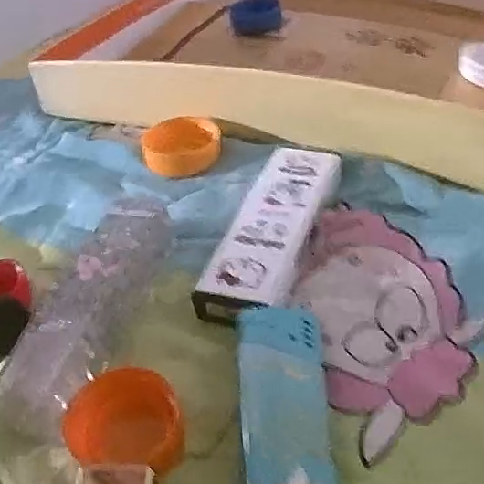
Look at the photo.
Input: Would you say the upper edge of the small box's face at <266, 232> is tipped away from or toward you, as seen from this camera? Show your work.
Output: Normal (right, down, forward): x=-0.11, y=-0.74, z=-0.67
Result: away
